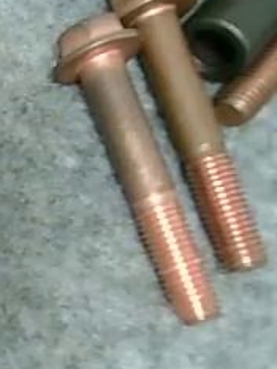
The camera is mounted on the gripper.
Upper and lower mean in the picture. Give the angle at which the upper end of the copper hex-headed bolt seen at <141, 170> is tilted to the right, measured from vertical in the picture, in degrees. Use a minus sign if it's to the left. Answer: -21
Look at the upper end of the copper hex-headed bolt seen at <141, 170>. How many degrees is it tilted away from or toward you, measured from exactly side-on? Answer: Away by 13°.
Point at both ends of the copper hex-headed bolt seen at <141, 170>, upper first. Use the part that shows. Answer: <83, 22> and <200, 321>
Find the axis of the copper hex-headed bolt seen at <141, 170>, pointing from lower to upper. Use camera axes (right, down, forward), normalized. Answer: [-0.34, -0.92, 0.20]
